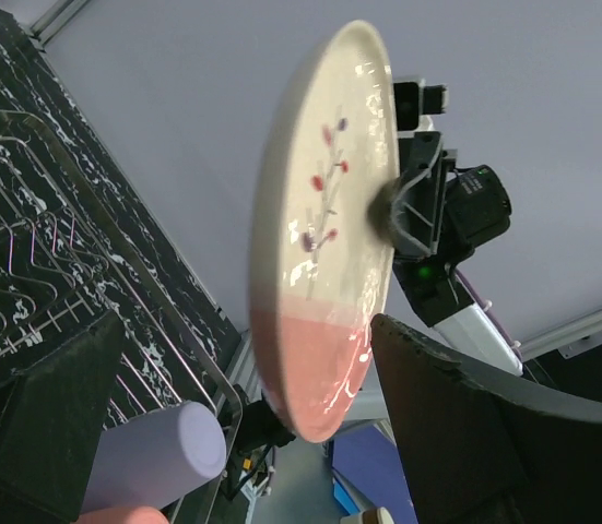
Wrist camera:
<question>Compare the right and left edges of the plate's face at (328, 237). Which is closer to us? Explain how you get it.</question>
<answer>Normal (right, down, forward): [0.92, 0.11, -0.37]
Result: The left edge</answer>
